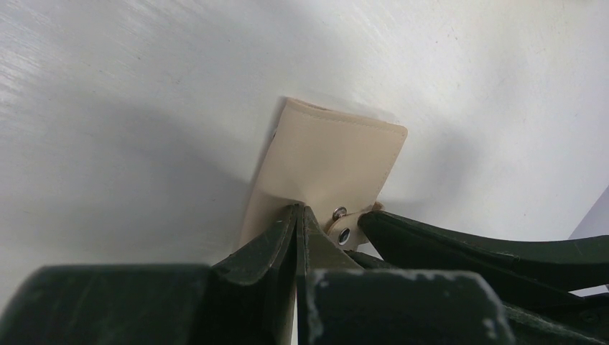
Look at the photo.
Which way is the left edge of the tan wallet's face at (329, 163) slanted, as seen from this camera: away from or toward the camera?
toward the camera

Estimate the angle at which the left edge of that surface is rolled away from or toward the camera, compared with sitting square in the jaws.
34 deg toward the camera

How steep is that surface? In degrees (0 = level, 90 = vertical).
2 deg

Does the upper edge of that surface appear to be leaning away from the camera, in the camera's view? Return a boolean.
false

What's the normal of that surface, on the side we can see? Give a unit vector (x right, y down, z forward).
[0.53, 0.40, -0.75]

